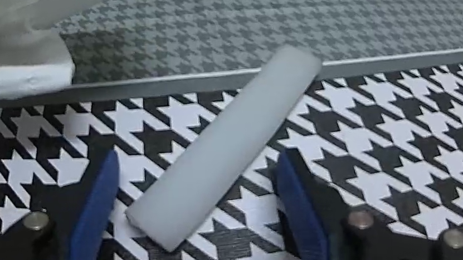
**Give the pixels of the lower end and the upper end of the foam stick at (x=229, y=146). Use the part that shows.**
(x=145, y=238) and (x=308, y=49)

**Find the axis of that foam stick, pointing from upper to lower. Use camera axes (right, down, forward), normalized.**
[-0.59, 0.67, -0.45]

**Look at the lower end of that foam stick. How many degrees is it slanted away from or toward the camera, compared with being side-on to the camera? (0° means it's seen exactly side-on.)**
28 deg toward

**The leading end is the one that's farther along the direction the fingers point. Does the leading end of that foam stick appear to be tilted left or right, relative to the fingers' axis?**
right

